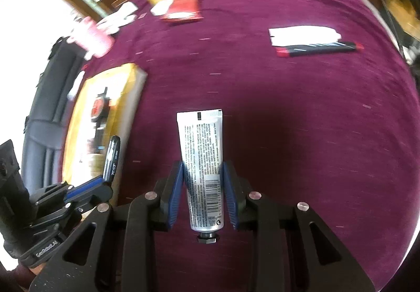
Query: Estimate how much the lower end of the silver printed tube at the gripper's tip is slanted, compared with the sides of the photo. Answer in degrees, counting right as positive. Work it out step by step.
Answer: Ends: lower 208,234; upper 196,110
Result: 5
